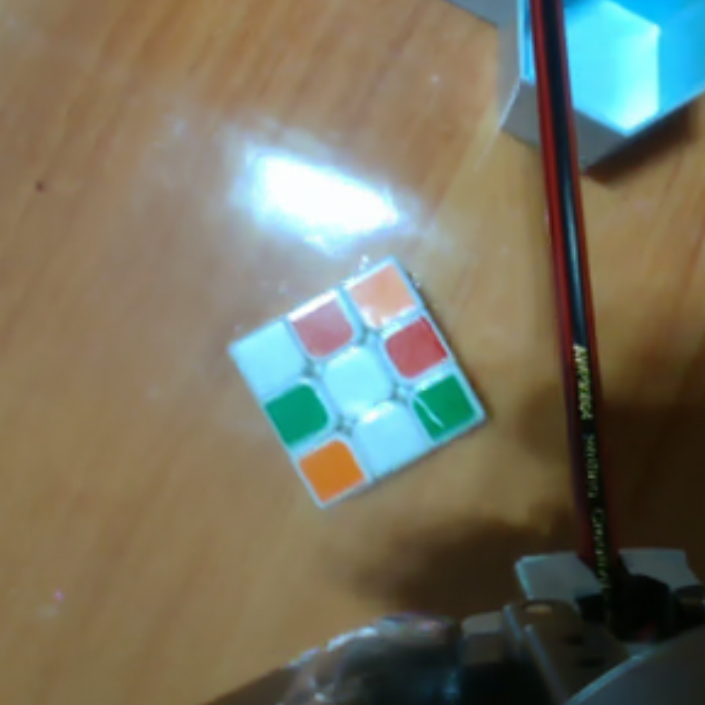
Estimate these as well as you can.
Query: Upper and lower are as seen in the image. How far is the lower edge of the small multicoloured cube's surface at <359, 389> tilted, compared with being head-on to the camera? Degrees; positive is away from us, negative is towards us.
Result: 3
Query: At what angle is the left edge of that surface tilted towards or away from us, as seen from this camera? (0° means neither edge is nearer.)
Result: 2 degrees away from us.
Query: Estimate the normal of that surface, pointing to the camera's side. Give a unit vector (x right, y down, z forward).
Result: (-0.05, 0.02, -1.00)
